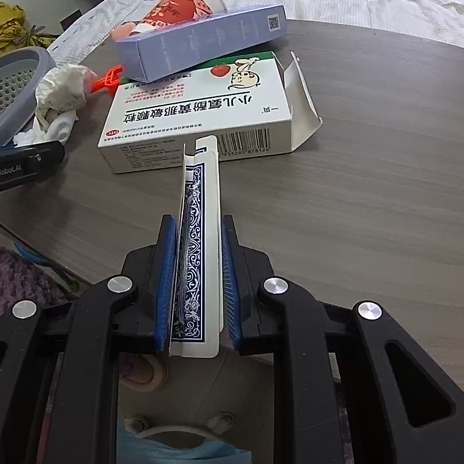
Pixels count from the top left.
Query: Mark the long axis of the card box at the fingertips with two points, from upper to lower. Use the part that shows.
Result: (202, 135) and (197, 358)
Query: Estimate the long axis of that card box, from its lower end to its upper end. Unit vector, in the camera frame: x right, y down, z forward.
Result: [-0.05, -0.85, 0.53]
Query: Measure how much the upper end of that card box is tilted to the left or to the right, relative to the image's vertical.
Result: 1 degree right.
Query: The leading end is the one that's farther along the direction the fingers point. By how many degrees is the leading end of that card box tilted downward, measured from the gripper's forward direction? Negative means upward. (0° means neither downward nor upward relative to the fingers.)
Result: -29
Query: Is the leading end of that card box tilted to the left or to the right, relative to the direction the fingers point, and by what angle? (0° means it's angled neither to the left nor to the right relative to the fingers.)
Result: 2 degrees right.
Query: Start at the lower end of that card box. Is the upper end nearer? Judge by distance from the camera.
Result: No.
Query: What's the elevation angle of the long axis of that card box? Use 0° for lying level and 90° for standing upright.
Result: 5 degrees.
